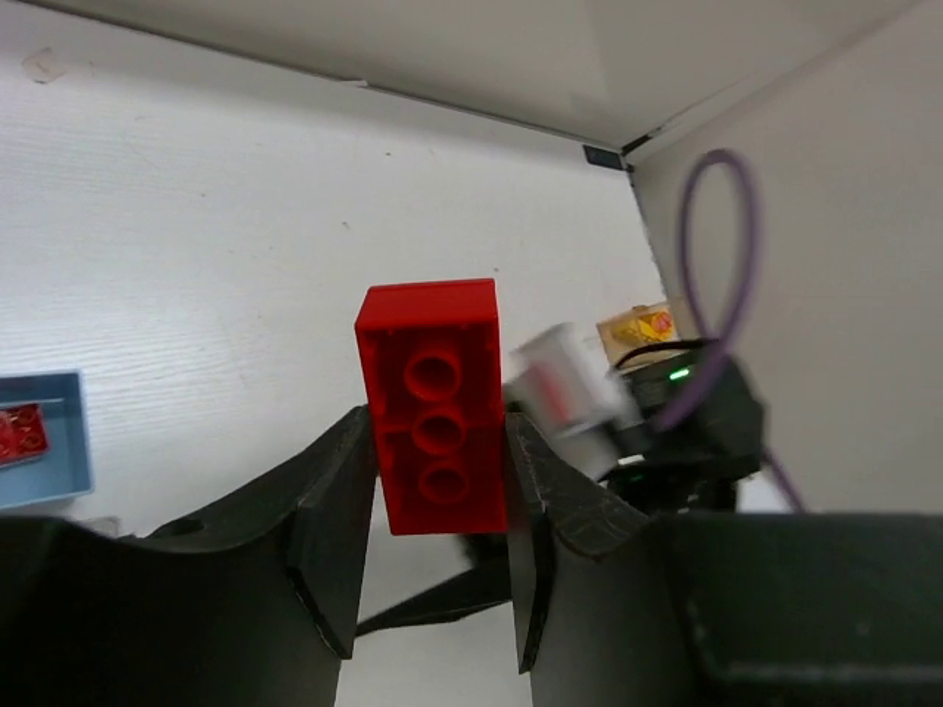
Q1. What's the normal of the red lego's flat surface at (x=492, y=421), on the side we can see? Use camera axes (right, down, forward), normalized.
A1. [0.04, 0.44, -0.90]

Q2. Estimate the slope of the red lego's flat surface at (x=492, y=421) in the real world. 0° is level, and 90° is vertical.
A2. 56 degrees

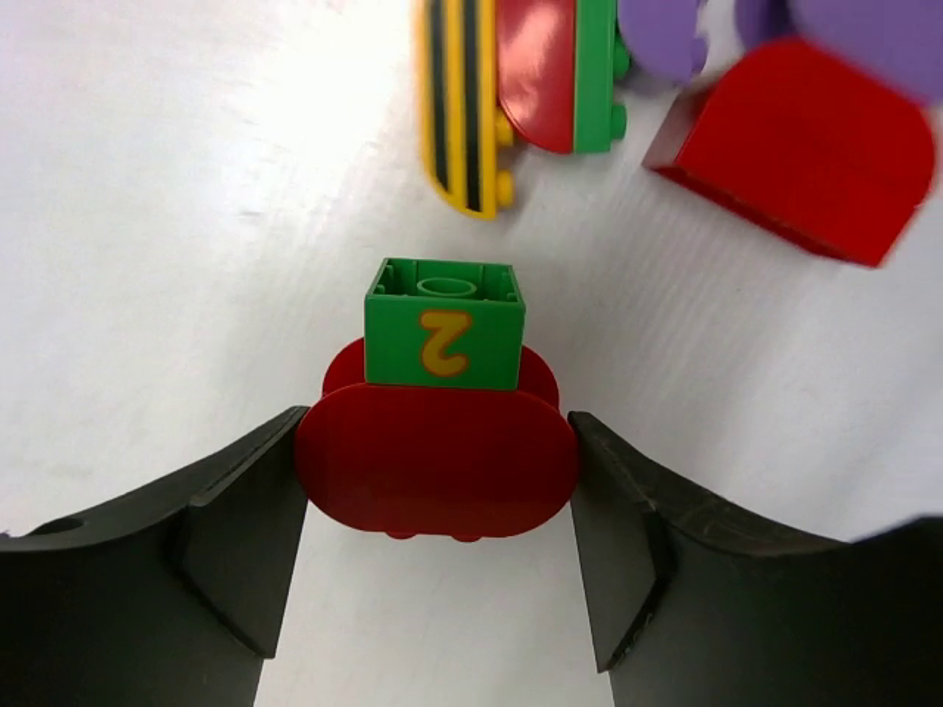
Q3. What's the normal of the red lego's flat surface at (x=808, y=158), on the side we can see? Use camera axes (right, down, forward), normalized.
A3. [0.00, 0.30, -0.95]

